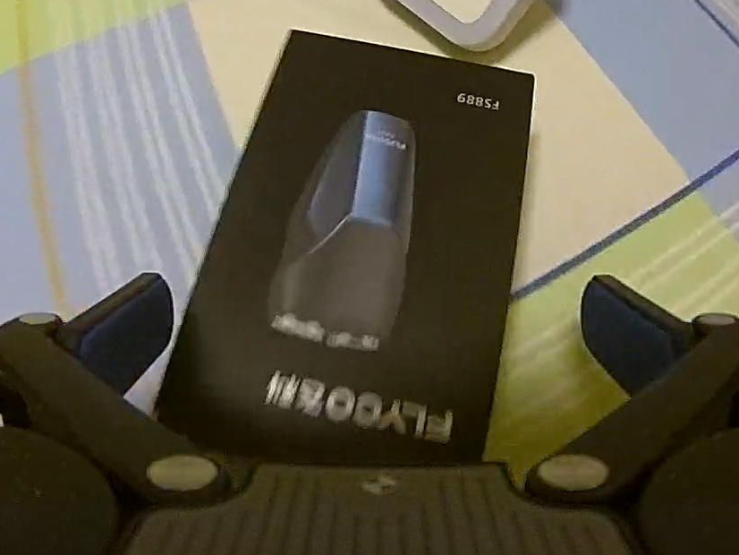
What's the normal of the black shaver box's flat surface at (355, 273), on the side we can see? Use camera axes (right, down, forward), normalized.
(0.04, -0.37, -0.93)
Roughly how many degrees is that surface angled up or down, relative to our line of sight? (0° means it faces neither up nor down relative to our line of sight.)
up by 22°
